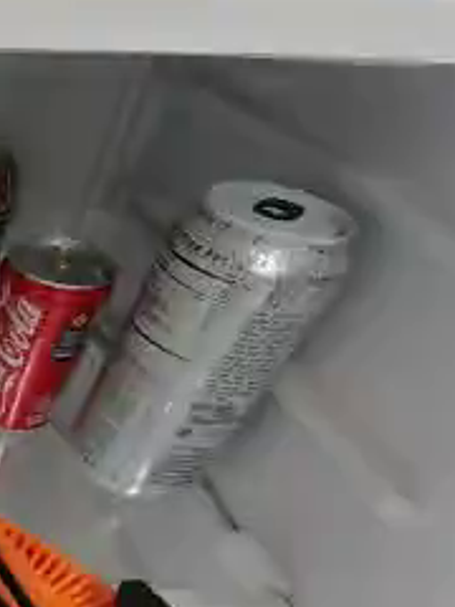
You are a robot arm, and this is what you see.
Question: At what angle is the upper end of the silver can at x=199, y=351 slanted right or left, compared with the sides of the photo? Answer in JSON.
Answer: {"direction": "right", "degrees": 33}

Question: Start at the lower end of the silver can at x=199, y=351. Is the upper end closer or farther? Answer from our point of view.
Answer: Closer

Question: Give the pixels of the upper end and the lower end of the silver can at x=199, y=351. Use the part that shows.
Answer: x=301, y=190 and x=110, y=488

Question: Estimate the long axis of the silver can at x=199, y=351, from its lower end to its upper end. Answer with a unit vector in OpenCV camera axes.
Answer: [0.40, -0.83, -0.38]

